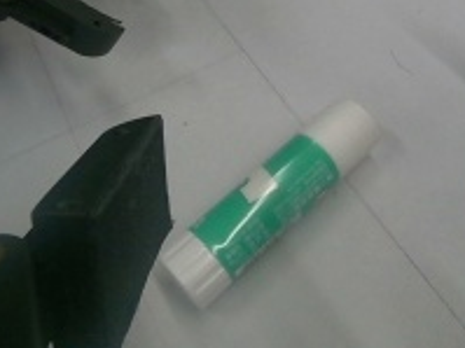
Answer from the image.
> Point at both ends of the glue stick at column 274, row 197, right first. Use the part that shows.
column 365, row 113 and column 179, row 284
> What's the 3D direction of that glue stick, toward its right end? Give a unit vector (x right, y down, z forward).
x=0.74, y=-0.63, z=0.25
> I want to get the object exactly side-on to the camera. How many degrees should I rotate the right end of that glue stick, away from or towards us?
Turn it towards us by 18 degrees
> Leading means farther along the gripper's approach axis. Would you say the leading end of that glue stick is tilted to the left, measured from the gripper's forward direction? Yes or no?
No
